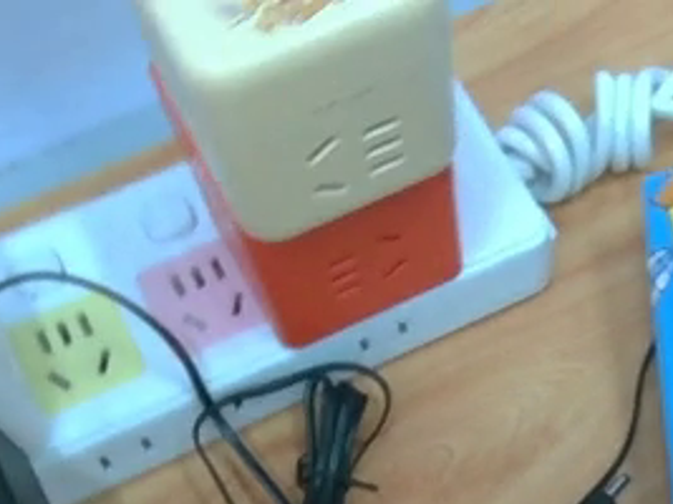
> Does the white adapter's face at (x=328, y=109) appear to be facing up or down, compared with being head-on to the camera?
Down
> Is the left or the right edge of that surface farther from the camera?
Right
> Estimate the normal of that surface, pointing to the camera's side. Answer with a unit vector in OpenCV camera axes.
[0.40, 0.73, -0.55]
